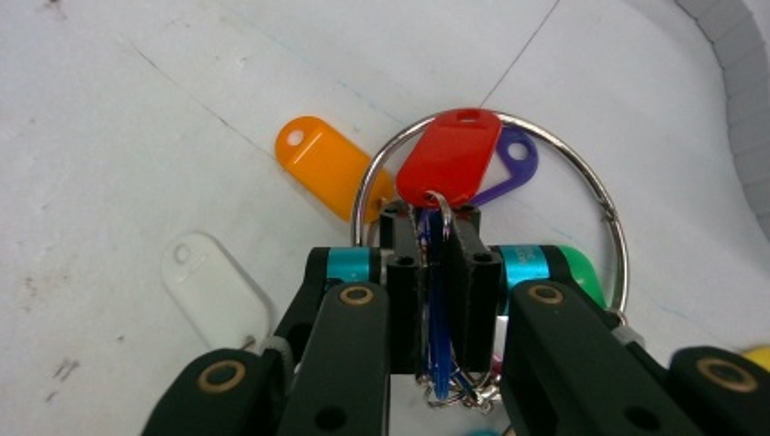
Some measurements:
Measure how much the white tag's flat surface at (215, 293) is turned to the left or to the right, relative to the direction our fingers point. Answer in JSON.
{"direction": "left", "degrees": 6}

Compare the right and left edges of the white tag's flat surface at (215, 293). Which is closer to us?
the right edge

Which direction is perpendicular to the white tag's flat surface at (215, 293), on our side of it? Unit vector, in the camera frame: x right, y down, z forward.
x=-0.08, y=-0.17, z=-0.98

